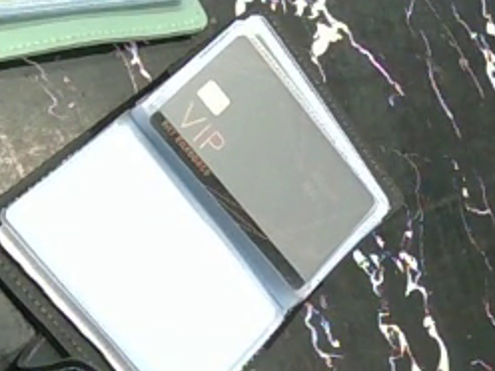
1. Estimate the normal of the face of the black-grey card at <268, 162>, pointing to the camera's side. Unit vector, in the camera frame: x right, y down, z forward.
[0.46, -0.17, -0.87]
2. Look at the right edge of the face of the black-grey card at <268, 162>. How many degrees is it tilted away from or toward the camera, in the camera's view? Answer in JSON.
{"direction": "away", "degrees": 29}
